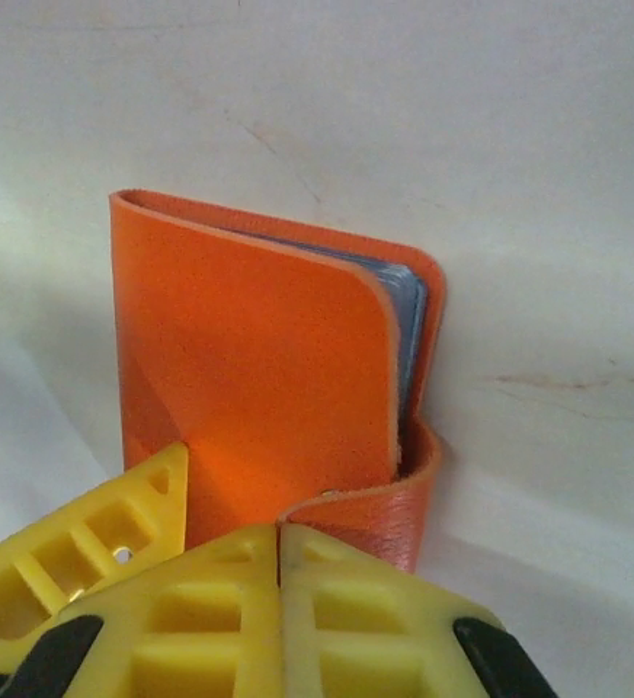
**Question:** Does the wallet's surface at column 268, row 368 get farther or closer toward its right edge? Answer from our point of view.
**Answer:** Closer

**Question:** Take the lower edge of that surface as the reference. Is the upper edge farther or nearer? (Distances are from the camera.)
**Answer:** Nearer

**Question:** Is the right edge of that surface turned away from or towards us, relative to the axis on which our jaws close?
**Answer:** Towards

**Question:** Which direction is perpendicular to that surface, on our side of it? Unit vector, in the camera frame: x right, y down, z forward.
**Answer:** [-0.51, 0.29, -0.81]

